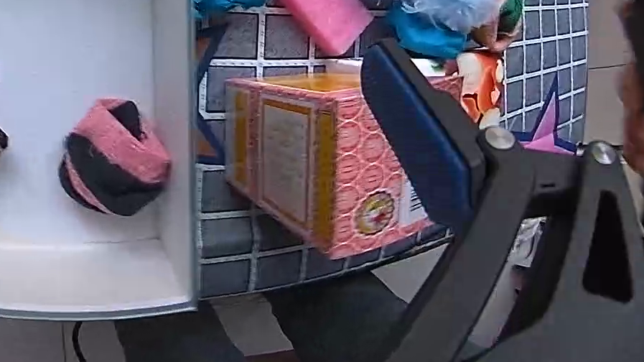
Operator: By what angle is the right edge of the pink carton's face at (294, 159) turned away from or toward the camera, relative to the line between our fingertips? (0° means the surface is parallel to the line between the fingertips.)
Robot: 78° toward the camera
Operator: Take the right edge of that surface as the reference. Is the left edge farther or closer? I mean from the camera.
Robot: farther
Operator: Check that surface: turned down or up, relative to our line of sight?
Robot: down
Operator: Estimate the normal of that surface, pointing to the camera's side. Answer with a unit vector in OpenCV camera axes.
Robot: [-0.85, 0.16, -0.49]
